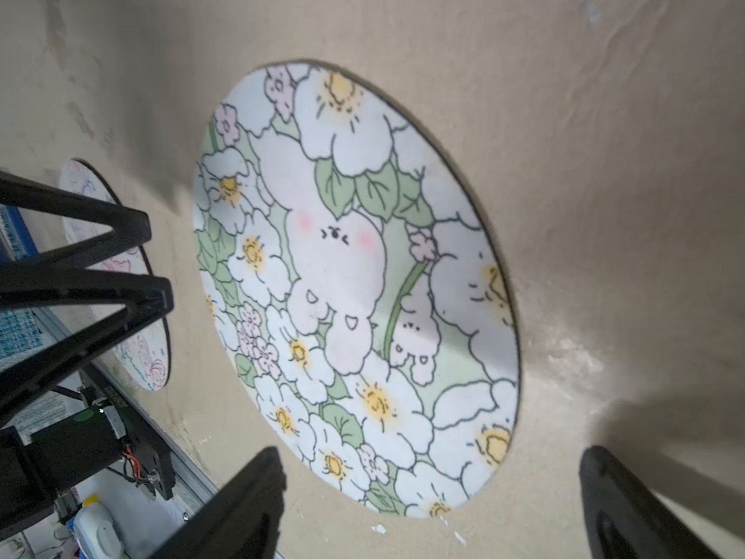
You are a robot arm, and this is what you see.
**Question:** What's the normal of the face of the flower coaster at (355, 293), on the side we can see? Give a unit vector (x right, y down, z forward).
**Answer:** x=-0.66, y=0.30, z=-0.69

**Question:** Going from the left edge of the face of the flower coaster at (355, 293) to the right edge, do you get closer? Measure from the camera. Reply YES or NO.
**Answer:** YES

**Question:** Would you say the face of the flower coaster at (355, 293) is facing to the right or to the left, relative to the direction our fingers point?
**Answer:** Left

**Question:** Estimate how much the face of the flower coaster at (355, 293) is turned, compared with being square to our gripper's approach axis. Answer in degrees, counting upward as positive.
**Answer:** 6

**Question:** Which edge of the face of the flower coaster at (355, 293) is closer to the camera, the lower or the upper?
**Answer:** Upper

